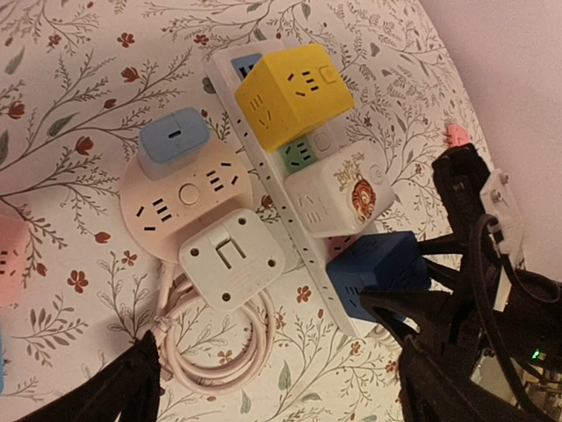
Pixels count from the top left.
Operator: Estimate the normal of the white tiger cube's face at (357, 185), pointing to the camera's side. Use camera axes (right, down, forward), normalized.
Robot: (0.44, -0.14, -0.89)
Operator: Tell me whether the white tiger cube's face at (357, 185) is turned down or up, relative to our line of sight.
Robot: up
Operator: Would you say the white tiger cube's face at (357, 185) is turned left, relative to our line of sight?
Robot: no
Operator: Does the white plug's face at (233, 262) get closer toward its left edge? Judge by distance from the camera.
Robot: yes
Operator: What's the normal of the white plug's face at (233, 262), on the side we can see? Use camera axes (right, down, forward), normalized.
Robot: (0.35, -0.30, -0.89)
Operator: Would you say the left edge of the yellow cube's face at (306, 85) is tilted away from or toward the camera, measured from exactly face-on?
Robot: toward
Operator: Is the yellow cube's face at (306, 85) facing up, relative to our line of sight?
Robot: yes
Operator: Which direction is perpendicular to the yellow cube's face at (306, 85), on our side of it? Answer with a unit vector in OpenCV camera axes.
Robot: (0.42, -0.11, -0.90)
